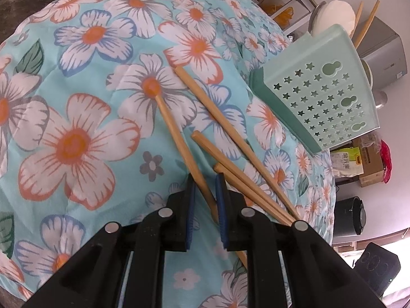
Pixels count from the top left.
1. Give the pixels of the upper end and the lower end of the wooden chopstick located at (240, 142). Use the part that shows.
(176, 67) and (298, 219)
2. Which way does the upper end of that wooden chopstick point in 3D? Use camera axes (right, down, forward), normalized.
(-0.65, -0.71, -0.27)
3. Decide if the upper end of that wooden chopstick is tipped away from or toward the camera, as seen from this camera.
Toward the camera.
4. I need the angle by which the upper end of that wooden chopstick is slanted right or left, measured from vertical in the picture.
39 deg left.
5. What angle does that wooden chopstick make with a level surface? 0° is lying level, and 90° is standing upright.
0 deg.
